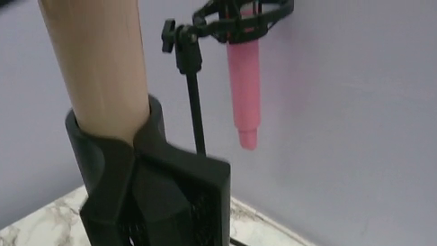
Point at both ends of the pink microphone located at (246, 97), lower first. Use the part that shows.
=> (249, 149) and (242, 41)
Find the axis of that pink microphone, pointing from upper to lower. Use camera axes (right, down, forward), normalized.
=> x=0.13, y=0.84, z=0.52
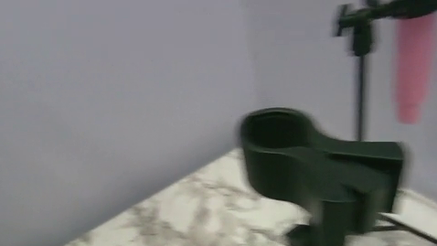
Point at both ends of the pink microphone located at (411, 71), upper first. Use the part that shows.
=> (413, 15) and (410, 123)
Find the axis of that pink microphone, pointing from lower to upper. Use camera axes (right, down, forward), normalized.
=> x=-0.34, y=-0.78, z=-0.53
